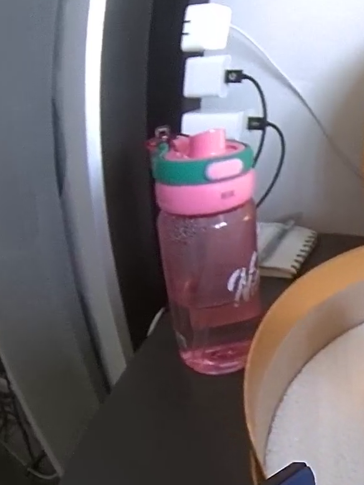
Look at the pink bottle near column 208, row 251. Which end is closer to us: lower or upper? upper
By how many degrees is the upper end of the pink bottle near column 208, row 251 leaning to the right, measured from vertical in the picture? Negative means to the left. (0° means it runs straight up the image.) -6
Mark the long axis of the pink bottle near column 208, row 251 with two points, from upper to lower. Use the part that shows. column 201, row 130 and column 227, row 373
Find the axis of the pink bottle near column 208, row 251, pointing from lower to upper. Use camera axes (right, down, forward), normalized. (-0.15, -0.92, -0.37)
